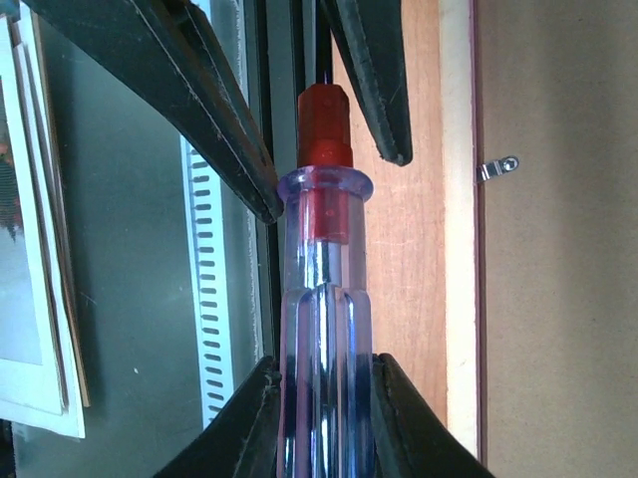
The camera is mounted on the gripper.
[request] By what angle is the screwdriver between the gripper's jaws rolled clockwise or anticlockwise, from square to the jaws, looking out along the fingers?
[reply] 0 degrees
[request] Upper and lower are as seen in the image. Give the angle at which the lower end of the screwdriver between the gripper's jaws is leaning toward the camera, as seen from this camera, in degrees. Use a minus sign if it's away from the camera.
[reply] 12
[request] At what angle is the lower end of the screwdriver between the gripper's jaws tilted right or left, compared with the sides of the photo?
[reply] 0 degrees
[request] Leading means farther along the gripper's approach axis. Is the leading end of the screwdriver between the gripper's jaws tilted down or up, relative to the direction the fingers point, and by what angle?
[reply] 48 degrees up
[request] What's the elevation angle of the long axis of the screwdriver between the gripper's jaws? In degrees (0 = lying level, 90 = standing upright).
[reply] 17 degrees
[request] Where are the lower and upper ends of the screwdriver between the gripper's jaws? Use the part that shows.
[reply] <326, 477> and <324, 84>
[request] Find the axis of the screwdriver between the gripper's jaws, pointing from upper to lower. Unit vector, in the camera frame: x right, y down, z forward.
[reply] (0.00, 0.97, -0.25)
